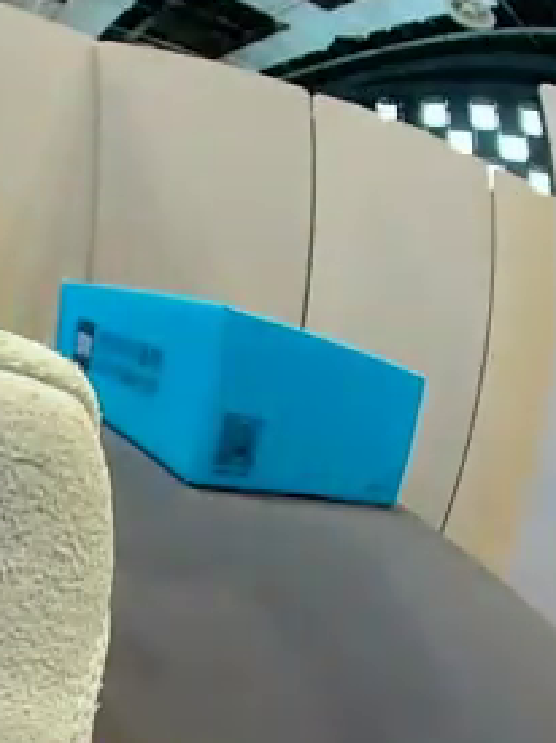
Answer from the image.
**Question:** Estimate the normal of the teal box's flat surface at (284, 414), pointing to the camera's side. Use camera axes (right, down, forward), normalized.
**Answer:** [0.64, 0.21, -0.74]

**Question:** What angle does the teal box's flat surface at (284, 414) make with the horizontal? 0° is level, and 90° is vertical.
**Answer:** 90 degrees

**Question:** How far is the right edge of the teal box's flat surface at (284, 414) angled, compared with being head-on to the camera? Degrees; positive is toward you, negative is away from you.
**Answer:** -42

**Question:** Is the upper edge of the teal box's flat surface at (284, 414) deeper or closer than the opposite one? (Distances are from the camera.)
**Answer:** closer

